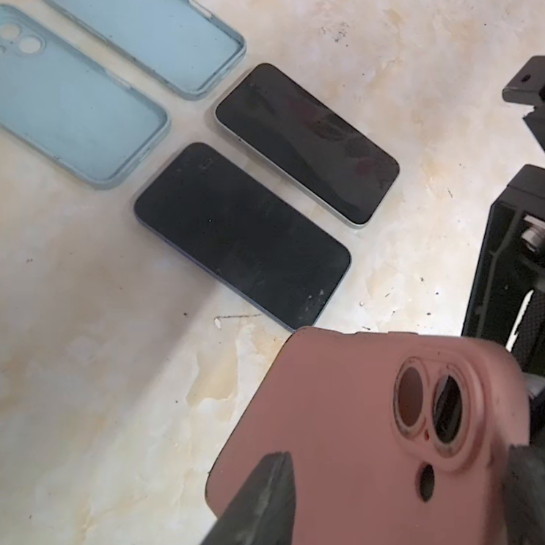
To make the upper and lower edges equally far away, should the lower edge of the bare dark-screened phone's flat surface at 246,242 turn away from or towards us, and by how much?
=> Turn it away from us by 21 deg.
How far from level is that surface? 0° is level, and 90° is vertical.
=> 1 deg.
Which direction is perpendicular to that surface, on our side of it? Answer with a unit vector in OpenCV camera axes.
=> (0.11, -0.30, -0.95)
